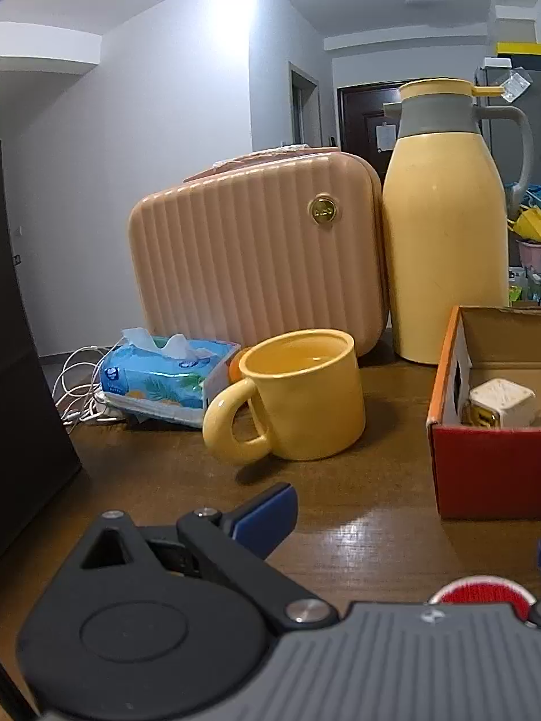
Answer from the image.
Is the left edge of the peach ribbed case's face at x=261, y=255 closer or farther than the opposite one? farther
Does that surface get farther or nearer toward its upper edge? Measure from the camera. nearer
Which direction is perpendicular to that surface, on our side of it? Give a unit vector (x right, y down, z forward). x=-0.32, y=0.40, z=-0.86
